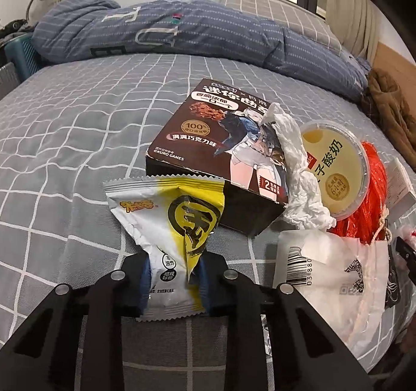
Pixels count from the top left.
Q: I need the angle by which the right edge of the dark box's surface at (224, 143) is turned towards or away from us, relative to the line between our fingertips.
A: Away by 3 deg
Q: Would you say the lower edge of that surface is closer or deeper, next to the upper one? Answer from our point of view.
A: Closer
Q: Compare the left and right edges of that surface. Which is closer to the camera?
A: Left
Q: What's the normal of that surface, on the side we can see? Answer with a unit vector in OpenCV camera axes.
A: (0.22, -0.55, -0.81)
